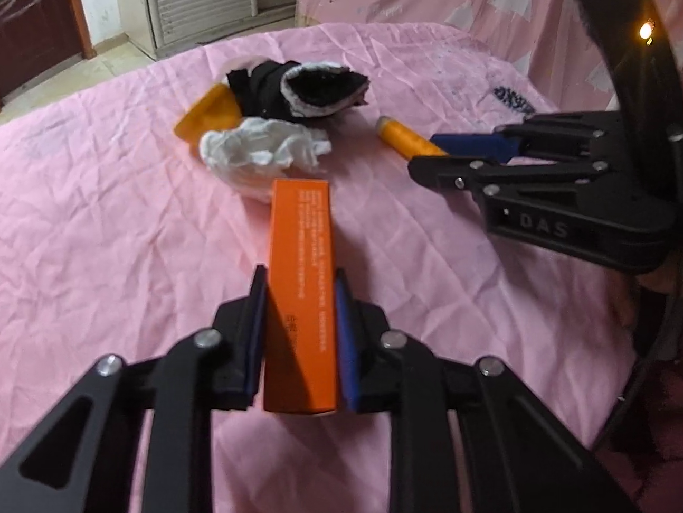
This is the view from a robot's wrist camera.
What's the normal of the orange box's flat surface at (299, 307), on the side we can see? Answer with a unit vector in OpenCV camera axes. x=0.15, y=-0.46, z=-0.87
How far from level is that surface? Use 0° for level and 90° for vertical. 1 degree
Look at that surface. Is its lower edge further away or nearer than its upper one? Nearer
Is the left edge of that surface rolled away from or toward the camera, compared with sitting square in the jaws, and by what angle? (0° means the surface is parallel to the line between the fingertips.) Toward by 2 degrees
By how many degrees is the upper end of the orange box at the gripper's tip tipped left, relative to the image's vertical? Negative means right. 0
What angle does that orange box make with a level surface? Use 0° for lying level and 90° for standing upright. 1 degree
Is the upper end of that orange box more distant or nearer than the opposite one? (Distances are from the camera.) More distant
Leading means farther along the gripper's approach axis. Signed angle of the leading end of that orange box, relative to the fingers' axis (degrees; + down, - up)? -38
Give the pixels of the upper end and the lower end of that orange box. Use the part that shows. (301, 179) and (299, 413)
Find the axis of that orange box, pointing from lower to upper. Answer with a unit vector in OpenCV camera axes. x=-0.06, y=-0.89, z=0.46
